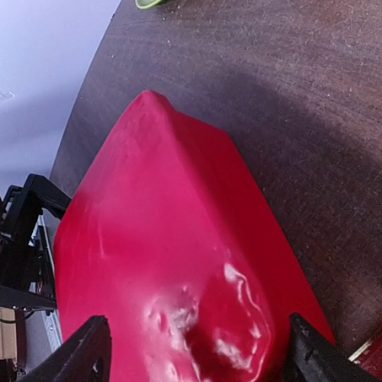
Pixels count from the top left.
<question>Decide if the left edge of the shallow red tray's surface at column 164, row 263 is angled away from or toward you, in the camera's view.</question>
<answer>away</answer>
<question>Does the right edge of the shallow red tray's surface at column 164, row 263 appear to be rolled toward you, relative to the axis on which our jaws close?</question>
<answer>yes</answer>
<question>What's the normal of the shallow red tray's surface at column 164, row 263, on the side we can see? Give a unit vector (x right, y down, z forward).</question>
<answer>x=-0.70, y=-0.23, z=-0.67</answer>
